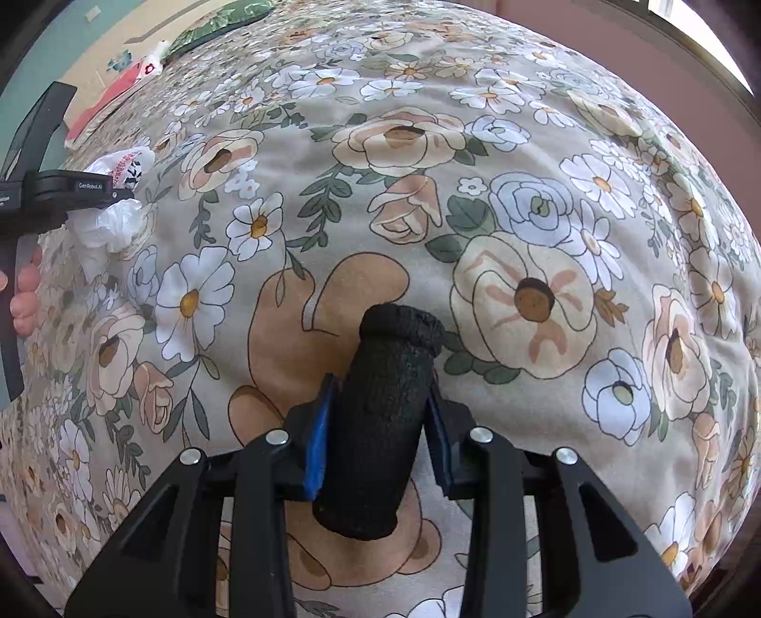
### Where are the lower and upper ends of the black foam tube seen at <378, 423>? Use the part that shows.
<352, 538> and <401, 305>

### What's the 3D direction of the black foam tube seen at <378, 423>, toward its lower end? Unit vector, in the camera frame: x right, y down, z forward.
x=-0.19, y=0.92, z=-0.34

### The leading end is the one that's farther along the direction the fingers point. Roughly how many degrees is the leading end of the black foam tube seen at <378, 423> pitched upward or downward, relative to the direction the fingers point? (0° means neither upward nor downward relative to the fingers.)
55 deg up

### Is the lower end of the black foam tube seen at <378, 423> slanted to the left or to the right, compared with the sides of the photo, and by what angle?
12 deg left

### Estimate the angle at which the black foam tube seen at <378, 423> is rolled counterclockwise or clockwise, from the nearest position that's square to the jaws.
14 deg CW

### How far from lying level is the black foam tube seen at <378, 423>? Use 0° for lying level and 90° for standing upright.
0 deg

